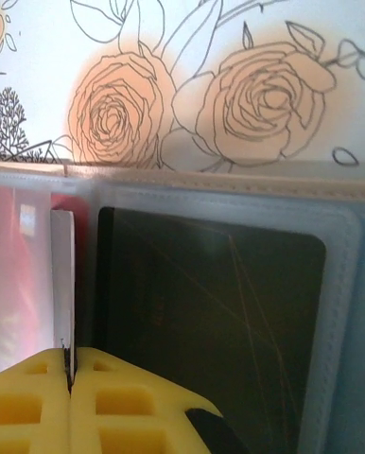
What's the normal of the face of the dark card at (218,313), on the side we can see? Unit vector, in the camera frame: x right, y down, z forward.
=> (-0.51, 0.09, -0.86)
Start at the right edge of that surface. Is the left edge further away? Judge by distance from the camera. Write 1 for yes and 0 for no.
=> 1
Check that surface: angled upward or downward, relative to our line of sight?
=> Down.
